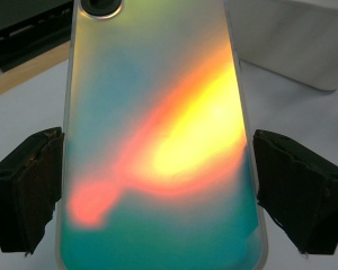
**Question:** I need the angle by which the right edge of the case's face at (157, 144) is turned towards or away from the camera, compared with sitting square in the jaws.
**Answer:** towards by 1°

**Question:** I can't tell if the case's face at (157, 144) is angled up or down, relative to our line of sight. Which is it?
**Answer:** up

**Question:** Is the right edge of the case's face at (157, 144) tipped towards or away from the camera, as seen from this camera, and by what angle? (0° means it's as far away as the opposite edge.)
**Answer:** away by 4°

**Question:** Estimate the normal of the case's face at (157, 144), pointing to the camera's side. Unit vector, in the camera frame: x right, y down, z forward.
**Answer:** [0.11, -0.25, -0.96]

